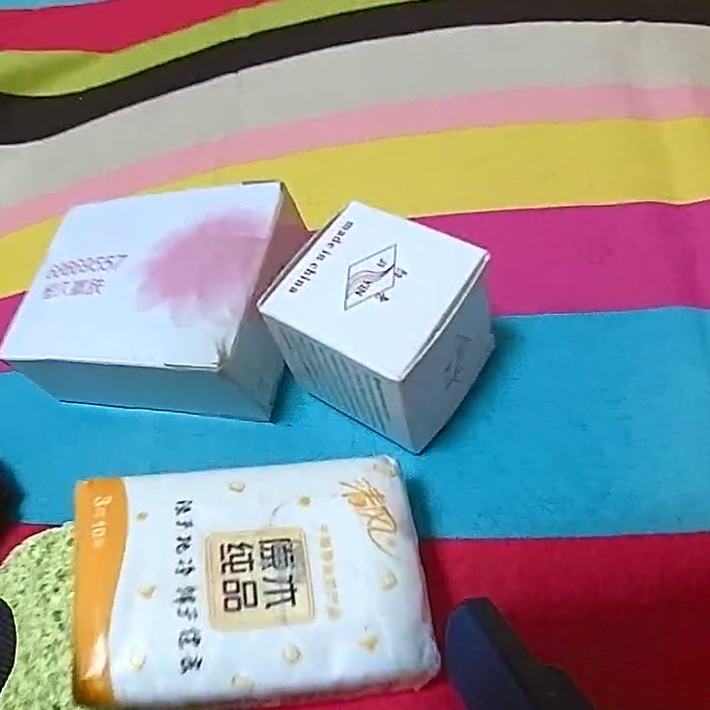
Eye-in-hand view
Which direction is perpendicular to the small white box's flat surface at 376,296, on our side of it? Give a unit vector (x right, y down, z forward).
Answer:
x=-0.21, y=-0.49, z=-0.85
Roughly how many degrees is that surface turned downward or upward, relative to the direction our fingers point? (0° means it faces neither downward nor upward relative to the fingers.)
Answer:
Upward by 39°
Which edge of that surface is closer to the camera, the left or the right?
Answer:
The right edge
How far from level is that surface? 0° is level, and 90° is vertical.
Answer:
2°
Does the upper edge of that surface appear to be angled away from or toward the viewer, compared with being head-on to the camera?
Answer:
Away from the viewer
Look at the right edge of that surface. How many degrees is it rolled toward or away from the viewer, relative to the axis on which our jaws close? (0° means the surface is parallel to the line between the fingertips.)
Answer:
Toward the viewer by 23°
